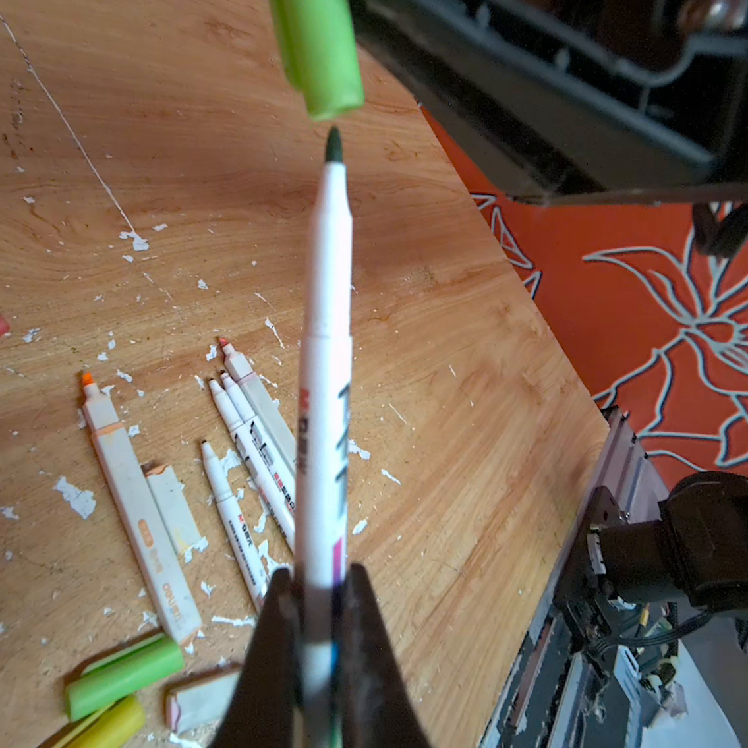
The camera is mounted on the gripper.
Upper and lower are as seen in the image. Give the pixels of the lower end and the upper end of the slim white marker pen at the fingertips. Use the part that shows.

<319, 746> and <330, 126>

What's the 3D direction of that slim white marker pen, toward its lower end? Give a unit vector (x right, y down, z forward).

(-0.02, 1.00, 0.06)

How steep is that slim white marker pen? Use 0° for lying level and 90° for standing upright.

26 degrees

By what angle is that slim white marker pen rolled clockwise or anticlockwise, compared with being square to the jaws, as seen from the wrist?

Clockwise by 2 degrees

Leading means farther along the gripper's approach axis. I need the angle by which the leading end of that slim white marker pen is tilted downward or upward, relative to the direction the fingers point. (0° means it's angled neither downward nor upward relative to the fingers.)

Up by 63 degrees

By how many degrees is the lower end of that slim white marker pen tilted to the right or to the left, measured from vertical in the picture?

Left by 1 degree

